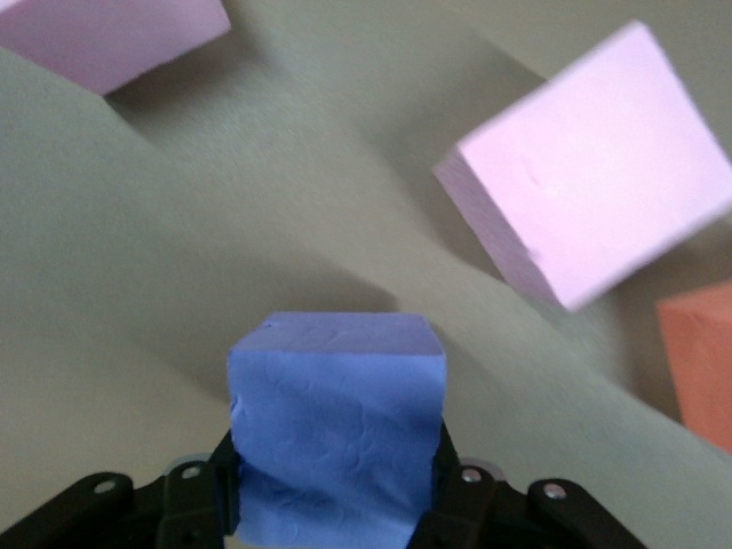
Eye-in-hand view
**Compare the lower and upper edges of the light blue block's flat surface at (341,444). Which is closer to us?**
upper

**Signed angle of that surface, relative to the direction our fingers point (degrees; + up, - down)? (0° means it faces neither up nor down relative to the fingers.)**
-3

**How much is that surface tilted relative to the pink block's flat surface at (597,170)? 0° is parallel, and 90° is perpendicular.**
2 degrees

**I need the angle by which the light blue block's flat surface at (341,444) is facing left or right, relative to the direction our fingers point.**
1 degree left

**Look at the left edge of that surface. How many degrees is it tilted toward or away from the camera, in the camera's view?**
5 degrees away

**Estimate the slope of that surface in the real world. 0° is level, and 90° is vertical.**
2 degrees

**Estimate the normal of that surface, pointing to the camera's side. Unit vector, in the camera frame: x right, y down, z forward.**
[-0.03, 0.12, -0.99]

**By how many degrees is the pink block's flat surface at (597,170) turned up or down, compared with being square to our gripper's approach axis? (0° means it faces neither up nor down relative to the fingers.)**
0 degrees

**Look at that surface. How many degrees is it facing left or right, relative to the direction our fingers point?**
0 degrees

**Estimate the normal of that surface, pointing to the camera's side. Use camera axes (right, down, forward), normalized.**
[-0.02, 0.08, -1.00]

